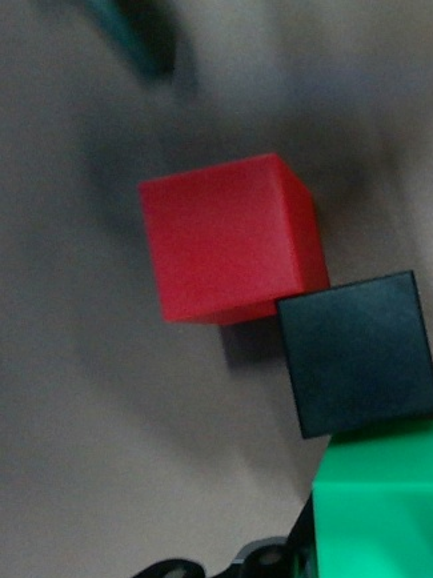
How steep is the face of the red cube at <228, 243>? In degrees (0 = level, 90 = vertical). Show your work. Normal (right, down, forward): x=-0.41, y=-0.01, z=-0.91
Up: x=-0.39, y=-0.02, z=-0.92
Result: 1°
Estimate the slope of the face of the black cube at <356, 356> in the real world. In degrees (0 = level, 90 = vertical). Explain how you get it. Normal (right, down, forward): x=-0.37, y=0.00, z=-0.93
Up: x=-0.39, y=-0.02, z=-0.92
Result: 1°
